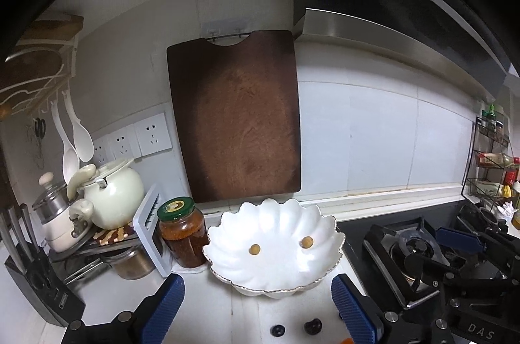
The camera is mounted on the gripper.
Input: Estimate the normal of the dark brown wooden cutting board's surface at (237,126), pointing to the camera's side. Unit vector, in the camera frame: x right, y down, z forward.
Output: x=0.08, y=0.34, z=-0.94
